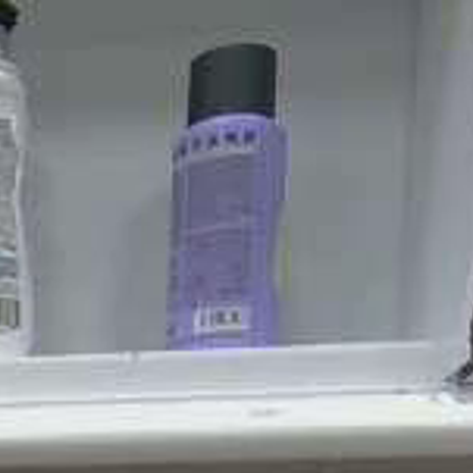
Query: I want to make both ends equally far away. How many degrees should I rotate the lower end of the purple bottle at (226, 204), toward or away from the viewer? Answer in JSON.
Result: {"turn": "away", "degrees": 18}
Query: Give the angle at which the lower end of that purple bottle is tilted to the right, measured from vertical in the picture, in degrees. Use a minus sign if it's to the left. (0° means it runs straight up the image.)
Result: -4
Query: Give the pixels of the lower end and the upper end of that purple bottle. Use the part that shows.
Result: (216, 348) and (238, 46)
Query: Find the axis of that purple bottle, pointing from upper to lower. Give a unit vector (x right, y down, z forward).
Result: [-0.01, 0.96, -0.29]
